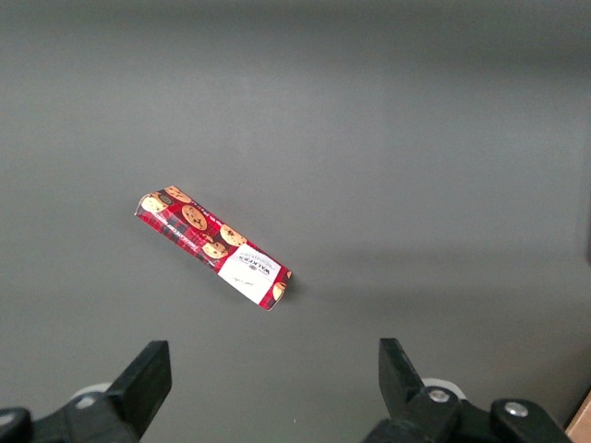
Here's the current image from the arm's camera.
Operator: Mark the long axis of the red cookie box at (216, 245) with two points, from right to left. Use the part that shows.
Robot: (283, 294) and (146, 192)
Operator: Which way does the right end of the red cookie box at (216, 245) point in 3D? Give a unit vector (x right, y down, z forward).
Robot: [0.80, 0.60, 0.02]
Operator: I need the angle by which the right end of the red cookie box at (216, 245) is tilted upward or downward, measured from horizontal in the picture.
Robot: down by 37 degrees
